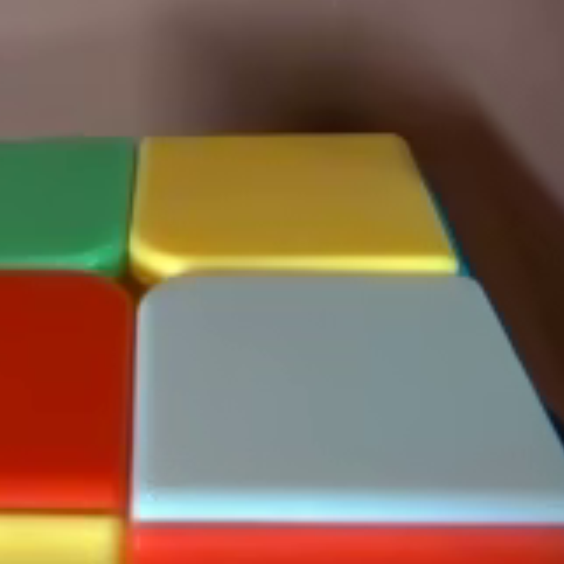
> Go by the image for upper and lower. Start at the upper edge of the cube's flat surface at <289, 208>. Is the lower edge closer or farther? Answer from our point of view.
closer
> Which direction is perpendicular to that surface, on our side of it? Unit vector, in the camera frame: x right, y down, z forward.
x=0.07, y=-0.83, z=-0.56
